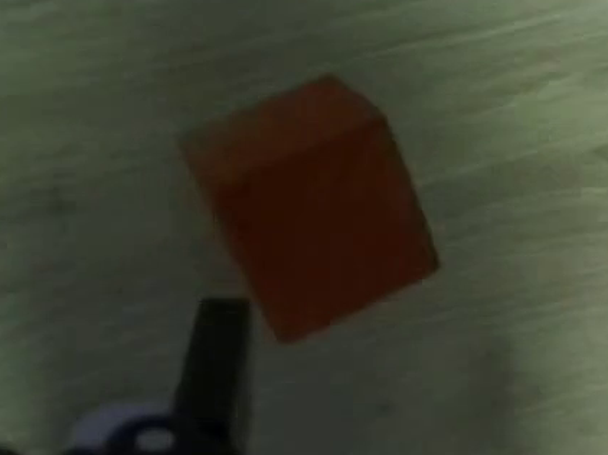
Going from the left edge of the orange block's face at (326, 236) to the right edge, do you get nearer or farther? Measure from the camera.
farther
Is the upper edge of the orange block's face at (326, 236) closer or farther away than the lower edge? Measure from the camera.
closer
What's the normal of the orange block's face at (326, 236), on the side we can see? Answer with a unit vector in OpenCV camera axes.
[0.26, 0.32, -0.91]
